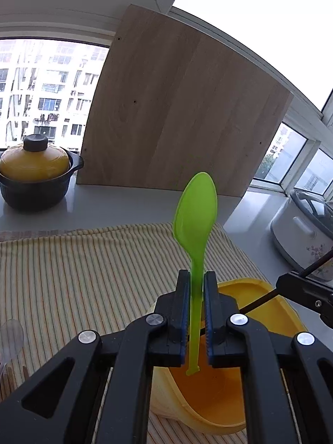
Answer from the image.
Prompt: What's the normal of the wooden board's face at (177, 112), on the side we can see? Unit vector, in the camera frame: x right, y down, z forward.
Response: (0.40, 0.61, -0.68)

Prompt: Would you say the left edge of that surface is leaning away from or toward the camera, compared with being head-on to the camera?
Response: Toward

